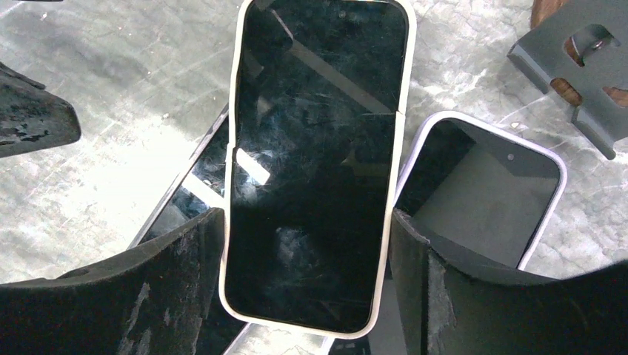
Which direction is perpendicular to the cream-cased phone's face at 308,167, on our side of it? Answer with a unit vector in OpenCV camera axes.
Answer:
(-0.11, 0.13, -0.98)
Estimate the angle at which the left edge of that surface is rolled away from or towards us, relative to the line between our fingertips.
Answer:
away from us by 5°
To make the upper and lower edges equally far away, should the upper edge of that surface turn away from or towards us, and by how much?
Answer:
turn it away from us by 6°
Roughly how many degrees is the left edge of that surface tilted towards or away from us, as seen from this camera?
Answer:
away from us by 7°
